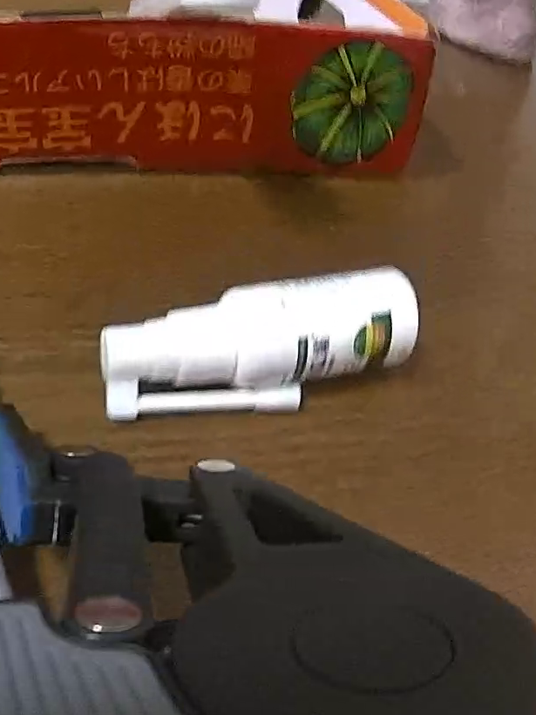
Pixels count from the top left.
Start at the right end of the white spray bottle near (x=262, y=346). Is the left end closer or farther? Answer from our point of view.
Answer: closer
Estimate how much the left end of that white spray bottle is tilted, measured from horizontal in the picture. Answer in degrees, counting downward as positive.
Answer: 14
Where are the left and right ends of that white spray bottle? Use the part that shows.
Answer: (x=101, y=384) and (x=418, y=302)
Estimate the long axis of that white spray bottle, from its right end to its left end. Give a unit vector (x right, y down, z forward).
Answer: [-0.94, 0.22, -0.25]
